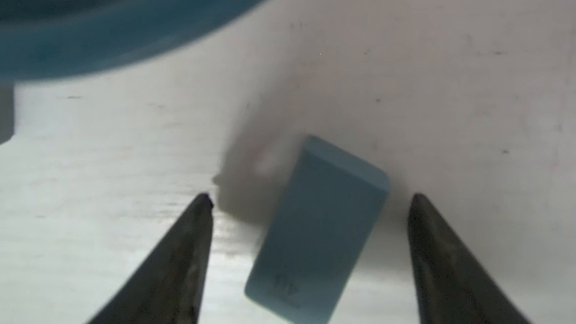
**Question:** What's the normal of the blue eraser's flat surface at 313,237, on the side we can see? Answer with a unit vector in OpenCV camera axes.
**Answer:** (-0.15, 0.38, -0.91)

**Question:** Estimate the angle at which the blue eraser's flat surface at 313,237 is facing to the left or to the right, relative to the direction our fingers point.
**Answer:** To the left by 6 degrees.

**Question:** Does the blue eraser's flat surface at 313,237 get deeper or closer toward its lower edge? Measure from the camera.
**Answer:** Deeper.

